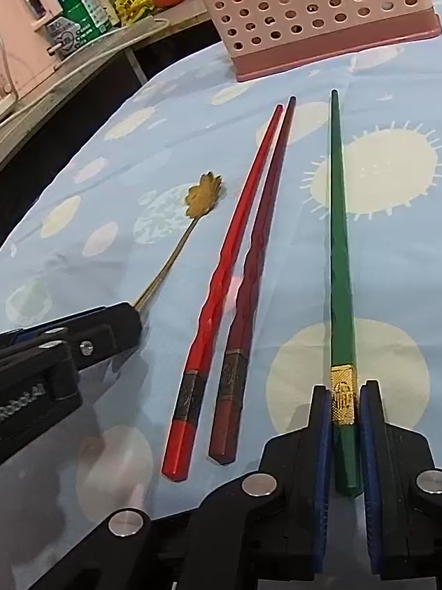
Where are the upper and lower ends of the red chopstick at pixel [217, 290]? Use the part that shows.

[280, 105] and [173, 480]

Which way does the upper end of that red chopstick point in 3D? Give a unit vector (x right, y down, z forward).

(0.22, -0.78, 0.58)

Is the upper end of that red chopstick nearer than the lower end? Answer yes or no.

no

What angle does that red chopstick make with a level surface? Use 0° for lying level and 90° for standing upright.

1°

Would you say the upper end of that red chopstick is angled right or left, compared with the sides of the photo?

right

